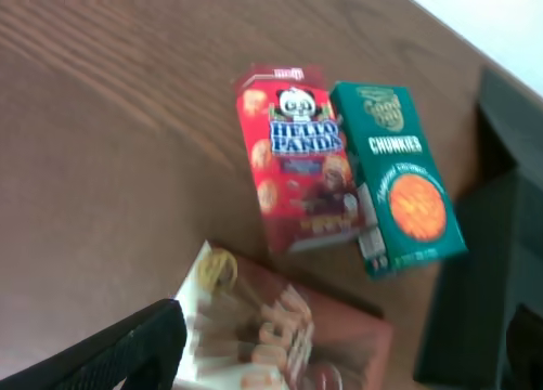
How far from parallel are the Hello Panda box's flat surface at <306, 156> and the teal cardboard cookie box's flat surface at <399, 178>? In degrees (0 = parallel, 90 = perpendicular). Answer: 1°
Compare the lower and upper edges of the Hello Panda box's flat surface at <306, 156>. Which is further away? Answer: upper
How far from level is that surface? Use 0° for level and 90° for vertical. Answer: 1°
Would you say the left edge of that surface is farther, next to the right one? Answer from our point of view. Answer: nope
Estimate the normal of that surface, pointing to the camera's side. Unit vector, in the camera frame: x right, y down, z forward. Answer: x=0.26, y=-0.37, z=-0.89
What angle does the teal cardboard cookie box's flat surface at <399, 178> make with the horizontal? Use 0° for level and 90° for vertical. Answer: 1°
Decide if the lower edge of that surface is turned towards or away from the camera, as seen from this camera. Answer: towards
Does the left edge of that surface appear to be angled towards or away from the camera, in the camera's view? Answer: towards
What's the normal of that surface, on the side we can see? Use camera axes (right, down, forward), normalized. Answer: x=0.28, y=-0.37, z=-0.89
